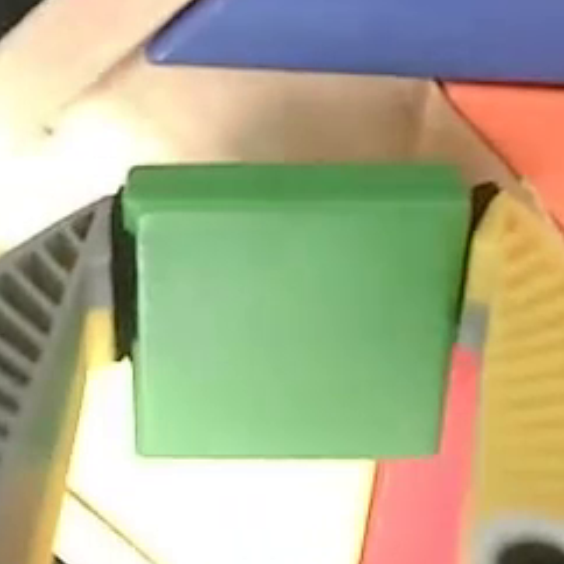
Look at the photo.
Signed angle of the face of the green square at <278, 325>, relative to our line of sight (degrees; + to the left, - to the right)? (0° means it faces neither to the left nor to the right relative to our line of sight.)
-6

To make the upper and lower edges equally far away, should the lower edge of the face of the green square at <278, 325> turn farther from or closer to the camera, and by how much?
Turn it closer to the camera by 35 deg

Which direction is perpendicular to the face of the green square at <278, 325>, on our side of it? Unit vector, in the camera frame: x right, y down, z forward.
x=0.08, y=0.54, z=-0.83

